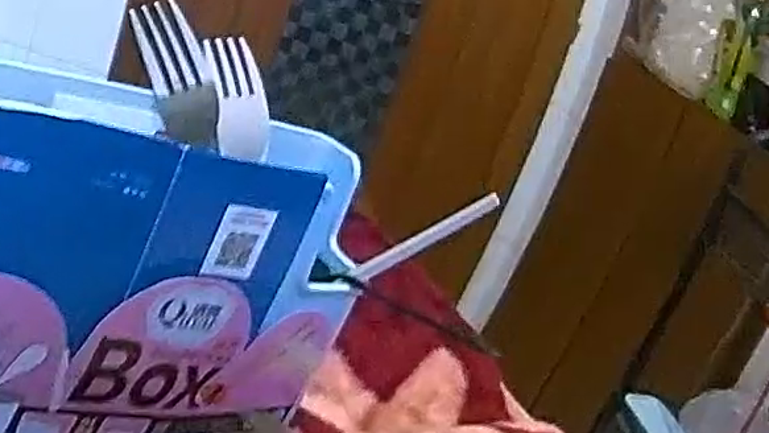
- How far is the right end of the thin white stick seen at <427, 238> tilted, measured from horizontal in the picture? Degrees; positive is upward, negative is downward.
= 29
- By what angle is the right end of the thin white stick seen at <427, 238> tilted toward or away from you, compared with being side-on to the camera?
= 5 degrees away
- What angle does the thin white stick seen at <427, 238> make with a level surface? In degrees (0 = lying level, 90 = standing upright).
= 48 degrees
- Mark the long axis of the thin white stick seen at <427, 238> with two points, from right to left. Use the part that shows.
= <499, 198> and <354, 277>
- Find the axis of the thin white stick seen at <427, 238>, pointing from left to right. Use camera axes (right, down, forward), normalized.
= [0.89, -0.45, 0.05]
